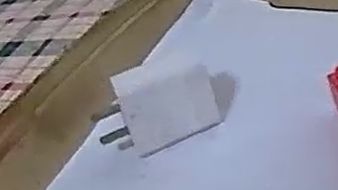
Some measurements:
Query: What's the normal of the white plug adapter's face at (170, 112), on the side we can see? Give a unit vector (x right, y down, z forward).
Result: x=0.24, y=0.36, z=-0.90
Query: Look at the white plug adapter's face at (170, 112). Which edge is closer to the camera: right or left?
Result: the left edge
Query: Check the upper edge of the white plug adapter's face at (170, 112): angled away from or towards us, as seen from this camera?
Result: towards us
